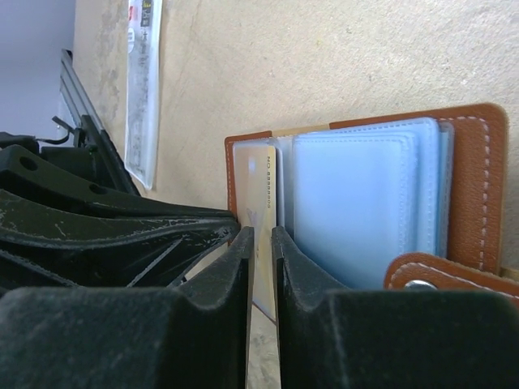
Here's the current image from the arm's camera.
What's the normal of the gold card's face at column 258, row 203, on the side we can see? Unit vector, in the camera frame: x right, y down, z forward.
[-0.90, 0.08, -0.43]
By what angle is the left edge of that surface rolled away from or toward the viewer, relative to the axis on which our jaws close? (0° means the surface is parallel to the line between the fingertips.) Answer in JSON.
{"direction": "away", "degrees": 63}
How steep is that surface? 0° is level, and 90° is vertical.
15°
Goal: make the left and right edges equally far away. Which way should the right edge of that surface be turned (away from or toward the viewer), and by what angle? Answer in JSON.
{"turn": "away", "degrees": 65}
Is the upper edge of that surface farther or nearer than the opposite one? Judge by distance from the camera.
nearer
